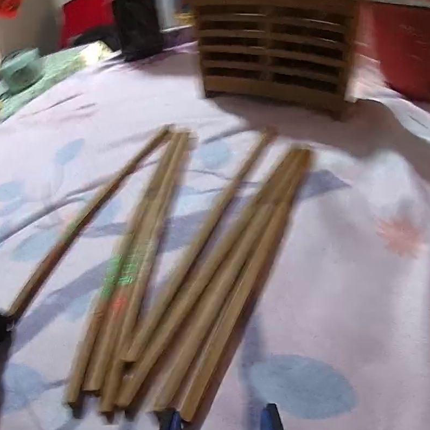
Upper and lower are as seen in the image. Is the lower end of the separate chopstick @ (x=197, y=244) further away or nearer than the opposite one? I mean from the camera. nearer
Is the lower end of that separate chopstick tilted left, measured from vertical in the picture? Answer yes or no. yes
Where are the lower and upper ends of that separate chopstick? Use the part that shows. (x=128, y=362) and (x=272, y=130)
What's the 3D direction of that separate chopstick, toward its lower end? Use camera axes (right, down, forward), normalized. (-0.39, 0.62, -0.68)
